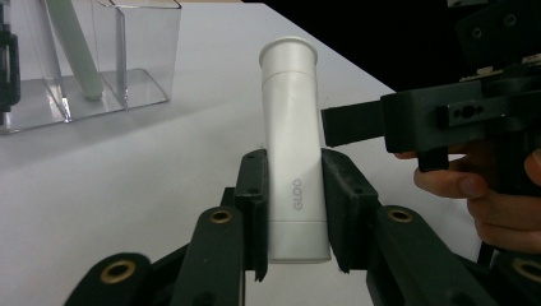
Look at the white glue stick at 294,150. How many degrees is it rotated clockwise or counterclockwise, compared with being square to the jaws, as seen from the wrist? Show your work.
Ends: upper 285,36; lower 302,263
Axis, lower to upper (right, down, forward): [-0.03, -0.91, 0.42]
Fingers: [0.00, -0.30, 0.95]
Result: 2° counterclockwise
